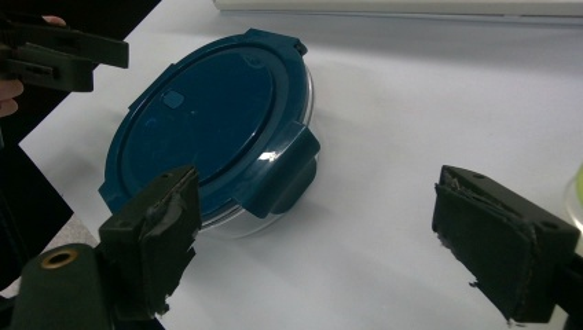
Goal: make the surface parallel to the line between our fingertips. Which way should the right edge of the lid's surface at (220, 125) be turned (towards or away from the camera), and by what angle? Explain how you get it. Normal (right, down, forward): (-0.38, -0.48, -0.79)
Line between the fingertips: (1.00, 0.01, 0.01)
Result: turn it 23 degrees away from the camera
